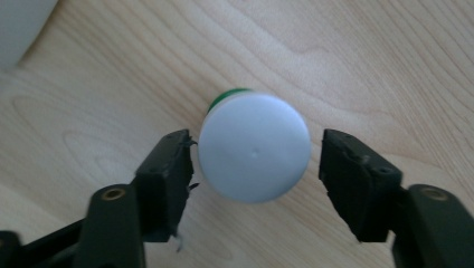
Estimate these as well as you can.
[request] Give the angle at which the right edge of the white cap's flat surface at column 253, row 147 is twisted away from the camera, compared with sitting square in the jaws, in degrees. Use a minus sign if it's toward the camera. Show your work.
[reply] Normal (right, down, forward): [0.07, 0.23, -0.97]
Line between the fingertips: [1.00, 0.01, 0.01]
Result: 4
